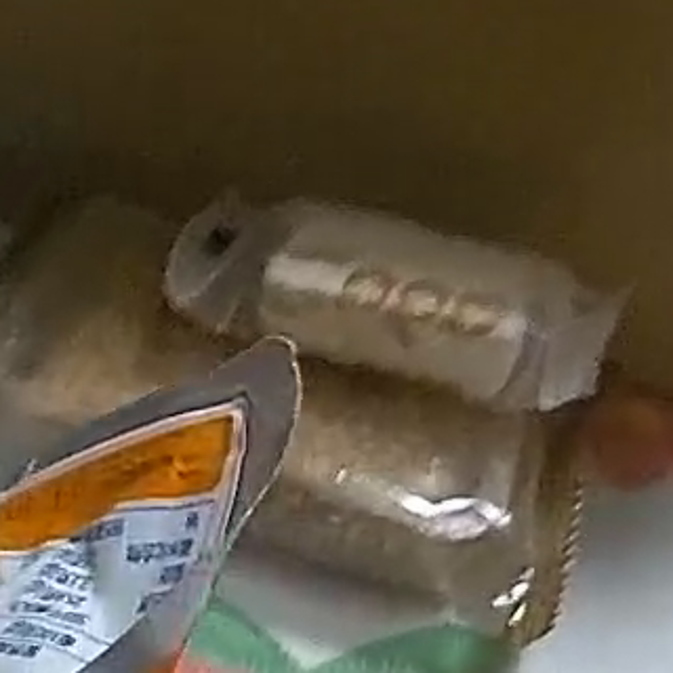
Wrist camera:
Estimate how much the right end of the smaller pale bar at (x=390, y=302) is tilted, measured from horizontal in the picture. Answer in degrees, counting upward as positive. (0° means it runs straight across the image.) -16
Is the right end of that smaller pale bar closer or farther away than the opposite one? closer
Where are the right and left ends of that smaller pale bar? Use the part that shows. (x=607, y=364) and (x=170, y=243)
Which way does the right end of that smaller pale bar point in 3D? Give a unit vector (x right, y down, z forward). (0.94, 0.26, -0.20)
